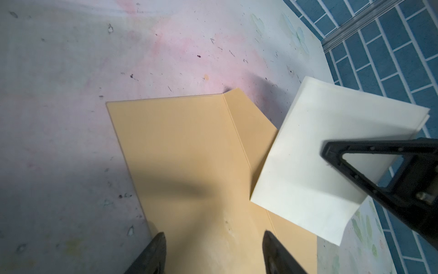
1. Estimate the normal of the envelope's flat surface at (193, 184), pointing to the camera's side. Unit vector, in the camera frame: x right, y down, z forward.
[0.58, -0.33, -0.74]
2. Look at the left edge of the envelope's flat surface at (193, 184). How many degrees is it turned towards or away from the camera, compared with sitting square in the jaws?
33 degrees towards.
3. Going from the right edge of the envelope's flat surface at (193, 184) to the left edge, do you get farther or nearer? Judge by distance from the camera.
Nearer.
